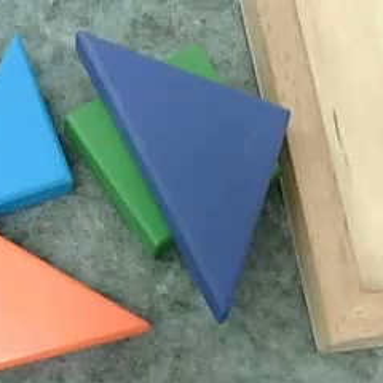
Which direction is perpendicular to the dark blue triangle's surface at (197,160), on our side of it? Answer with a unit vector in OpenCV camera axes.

x=0.26, y=-0.41, z=-0.87

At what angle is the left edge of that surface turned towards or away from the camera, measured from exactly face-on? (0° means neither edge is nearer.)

18 degrees towards the camera

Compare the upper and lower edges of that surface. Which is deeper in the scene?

The upper edge

